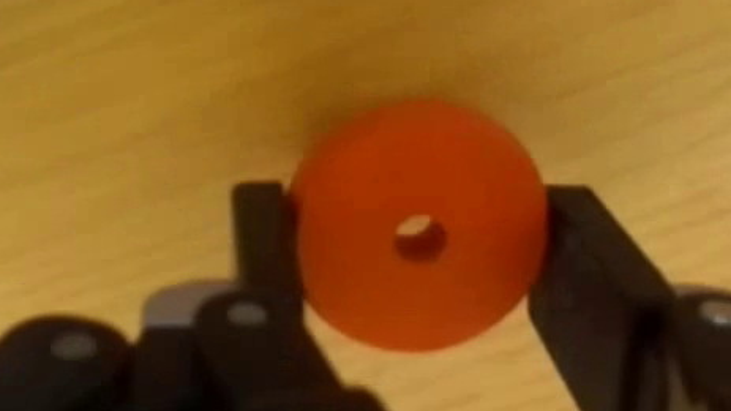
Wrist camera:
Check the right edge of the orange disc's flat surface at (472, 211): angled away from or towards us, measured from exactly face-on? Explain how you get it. Normal (right, down, forward): (0.14, 0.40, -0.91)
Result: Away from us.
